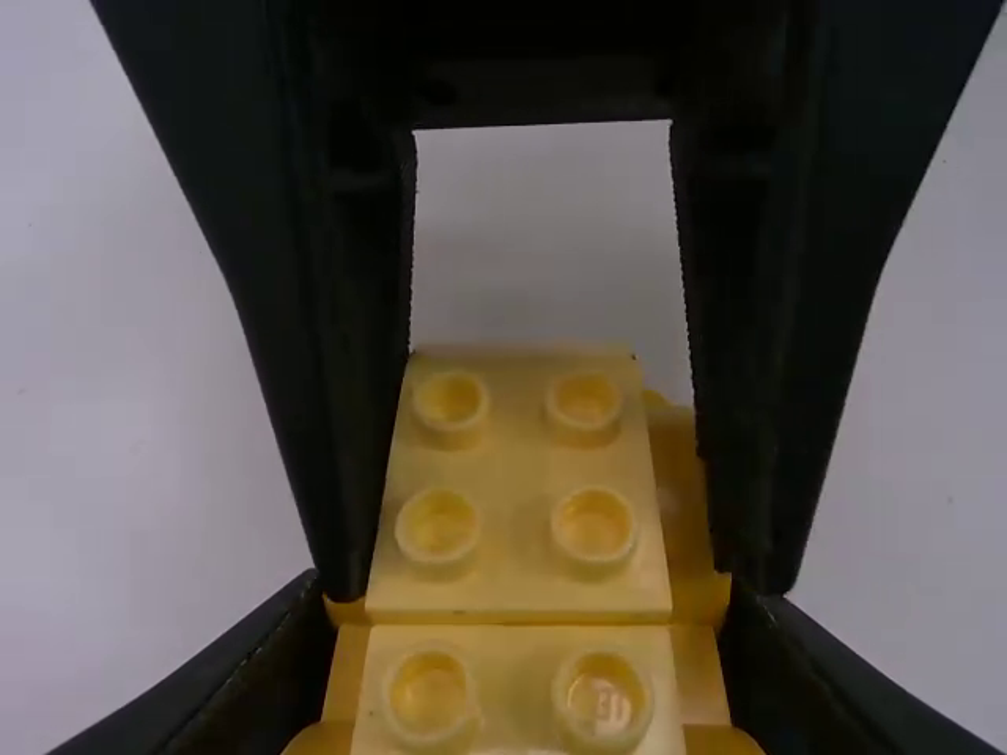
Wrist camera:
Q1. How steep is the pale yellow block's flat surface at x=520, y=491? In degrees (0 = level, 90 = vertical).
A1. 1°.

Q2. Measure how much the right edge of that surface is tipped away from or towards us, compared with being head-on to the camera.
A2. 1° towards us.

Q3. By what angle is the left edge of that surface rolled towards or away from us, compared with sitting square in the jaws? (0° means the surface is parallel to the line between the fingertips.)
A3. 1° away from us.

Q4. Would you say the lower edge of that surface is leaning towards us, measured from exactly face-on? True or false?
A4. True.

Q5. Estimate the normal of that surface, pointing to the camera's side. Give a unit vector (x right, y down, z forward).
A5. x=-0.03, y=-0.64, z=-0.76

